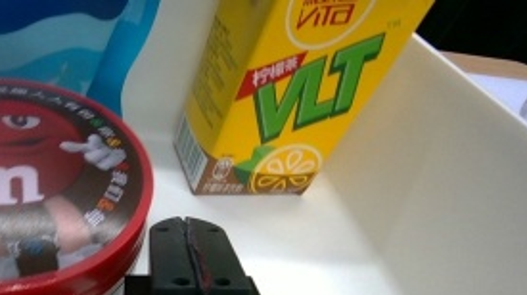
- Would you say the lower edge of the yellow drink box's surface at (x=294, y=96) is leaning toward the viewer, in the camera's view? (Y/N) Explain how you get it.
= Normal (right, down, forward): [0.38, 0.61, -0.69]
Result: N
